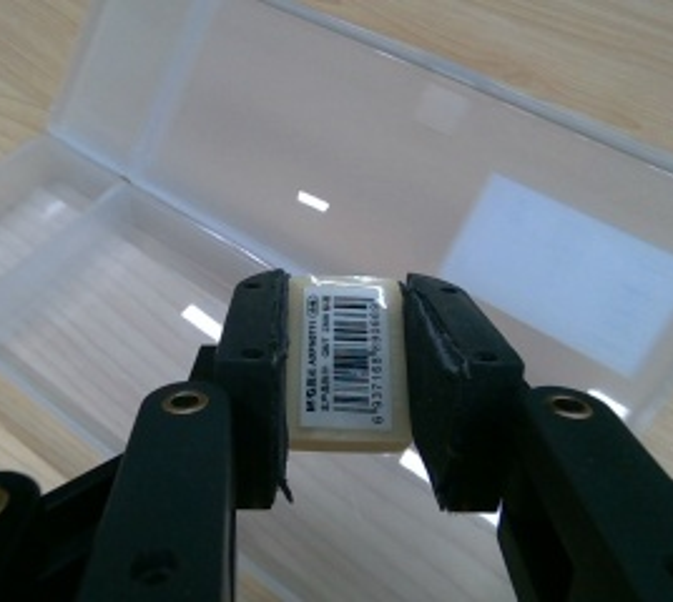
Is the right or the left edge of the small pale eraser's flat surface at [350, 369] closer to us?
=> The left edge.
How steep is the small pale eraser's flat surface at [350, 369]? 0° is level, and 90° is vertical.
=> 6 degrees.
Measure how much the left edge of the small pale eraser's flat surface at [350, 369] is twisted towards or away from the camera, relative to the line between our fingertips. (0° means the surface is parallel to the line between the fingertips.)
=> 5 degrees towards the camera.
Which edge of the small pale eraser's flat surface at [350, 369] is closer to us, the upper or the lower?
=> The lower edge.
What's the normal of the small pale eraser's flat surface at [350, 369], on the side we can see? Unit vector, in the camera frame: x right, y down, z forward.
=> x=0.15, y=-0.49, z=-0.86
